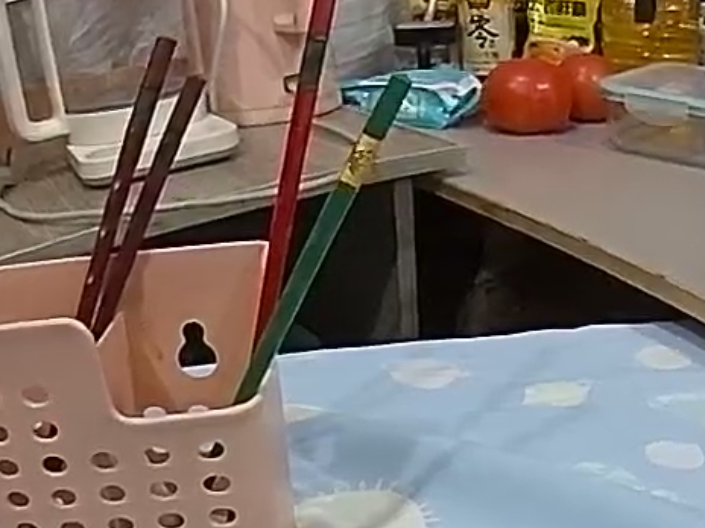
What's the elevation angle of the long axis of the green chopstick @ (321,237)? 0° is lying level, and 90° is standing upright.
60°.
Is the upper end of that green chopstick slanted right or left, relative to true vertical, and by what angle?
Right by 30°.
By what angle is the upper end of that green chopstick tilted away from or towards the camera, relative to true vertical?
0°.
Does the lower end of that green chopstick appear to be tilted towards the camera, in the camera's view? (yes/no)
No.
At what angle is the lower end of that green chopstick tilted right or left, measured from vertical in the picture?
Left by 26°.
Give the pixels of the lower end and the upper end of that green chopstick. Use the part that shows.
(240,404) and (405,73)
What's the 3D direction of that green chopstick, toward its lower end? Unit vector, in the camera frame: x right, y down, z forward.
(-0.43, 0.86, 0.28)
